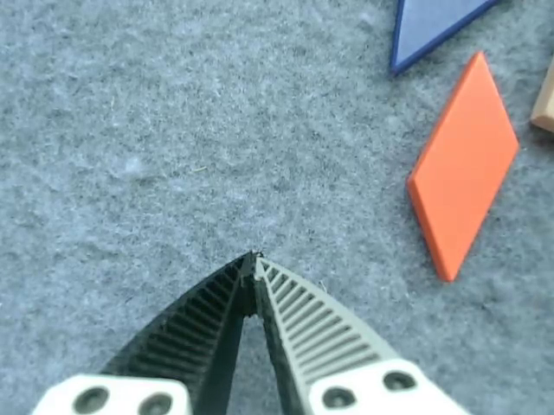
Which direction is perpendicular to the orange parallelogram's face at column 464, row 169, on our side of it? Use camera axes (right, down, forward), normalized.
(-0.05, -0.08, -1.00)
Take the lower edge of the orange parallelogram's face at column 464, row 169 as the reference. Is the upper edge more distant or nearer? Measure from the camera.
More distant
